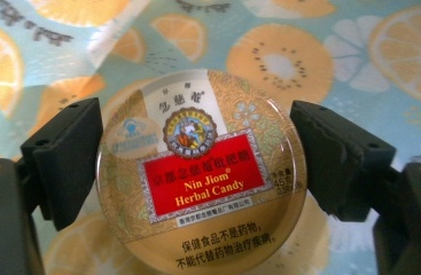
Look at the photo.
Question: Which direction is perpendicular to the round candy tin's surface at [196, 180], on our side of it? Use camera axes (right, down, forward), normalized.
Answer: x=0.06, y=-0.14, z=-0.99

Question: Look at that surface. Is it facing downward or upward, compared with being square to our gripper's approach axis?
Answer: upward

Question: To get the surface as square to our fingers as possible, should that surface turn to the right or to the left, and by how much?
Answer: turn it to the right by 4°

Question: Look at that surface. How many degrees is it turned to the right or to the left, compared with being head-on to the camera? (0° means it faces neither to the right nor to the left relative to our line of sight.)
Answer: to the right by 1°

